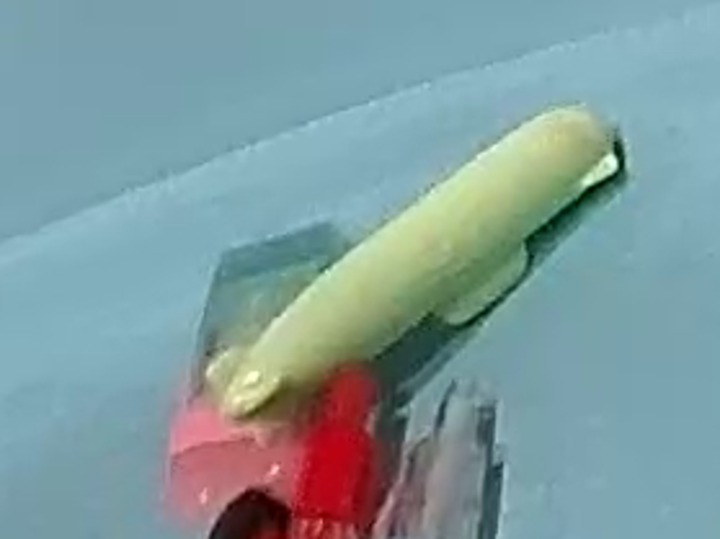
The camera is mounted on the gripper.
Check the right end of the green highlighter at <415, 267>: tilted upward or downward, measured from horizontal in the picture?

upward

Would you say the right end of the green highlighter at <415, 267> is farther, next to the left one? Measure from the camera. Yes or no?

yes

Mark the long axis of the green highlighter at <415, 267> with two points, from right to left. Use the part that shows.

<613, 131> and <223, 410>

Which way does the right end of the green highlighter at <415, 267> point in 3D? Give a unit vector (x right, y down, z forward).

(0.78, -0.56, 0.26)

